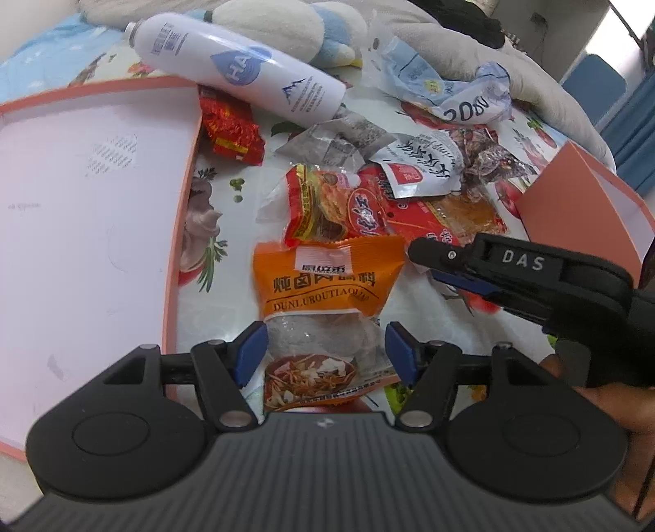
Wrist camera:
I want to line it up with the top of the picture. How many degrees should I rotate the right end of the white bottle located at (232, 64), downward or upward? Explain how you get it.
Ends: right (334, 114); left (126, 27)
Result: Turn it up by 23 degrees

